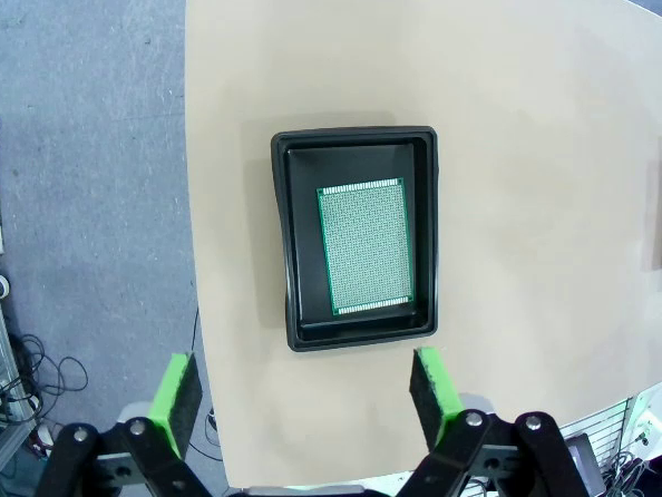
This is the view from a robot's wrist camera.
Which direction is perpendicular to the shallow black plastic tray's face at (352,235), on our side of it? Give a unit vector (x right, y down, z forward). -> (0.15, 0.22, -0.96)
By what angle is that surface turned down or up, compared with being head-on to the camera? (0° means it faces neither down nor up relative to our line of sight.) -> 11° down
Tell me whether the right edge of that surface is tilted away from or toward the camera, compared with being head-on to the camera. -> Away from the camera
